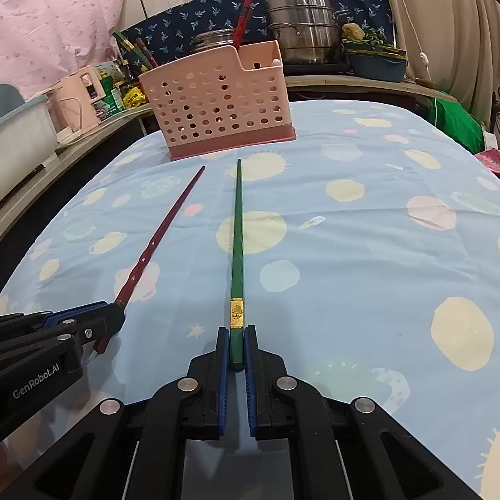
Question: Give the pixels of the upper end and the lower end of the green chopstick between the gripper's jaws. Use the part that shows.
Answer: (239,159) and (235,371)

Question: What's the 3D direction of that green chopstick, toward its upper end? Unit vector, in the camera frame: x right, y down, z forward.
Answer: x=-0.02, y=-0.68, z=0.73

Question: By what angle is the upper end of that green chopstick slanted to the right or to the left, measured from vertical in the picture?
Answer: to the right by 1 deg

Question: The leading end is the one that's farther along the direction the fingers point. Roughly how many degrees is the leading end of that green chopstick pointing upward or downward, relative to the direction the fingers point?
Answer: upward by 33 deg

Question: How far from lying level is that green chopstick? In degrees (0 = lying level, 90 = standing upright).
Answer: 1 deg

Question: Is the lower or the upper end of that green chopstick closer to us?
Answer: the lower end

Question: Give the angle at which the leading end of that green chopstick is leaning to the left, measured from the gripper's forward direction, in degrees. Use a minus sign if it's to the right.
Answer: -1

